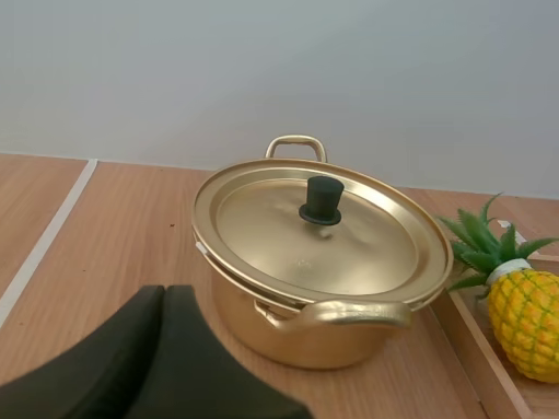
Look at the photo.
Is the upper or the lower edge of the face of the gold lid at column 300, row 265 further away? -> Upper.
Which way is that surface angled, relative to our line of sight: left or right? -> Right.
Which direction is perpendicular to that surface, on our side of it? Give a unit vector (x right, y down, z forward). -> (0.17, -0.84, -0.51)
